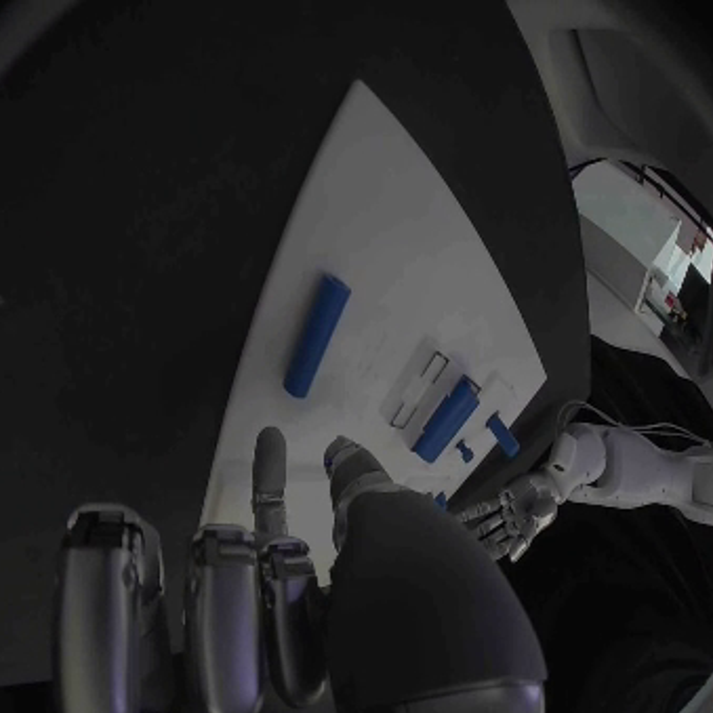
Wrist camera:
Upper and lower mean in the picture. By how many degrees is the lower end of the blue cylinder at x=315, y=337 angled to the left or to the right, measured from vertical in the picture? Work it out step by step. Ends: lower x=293, y=395; upper x=338, y=280
Result: To the left by 21 degrees
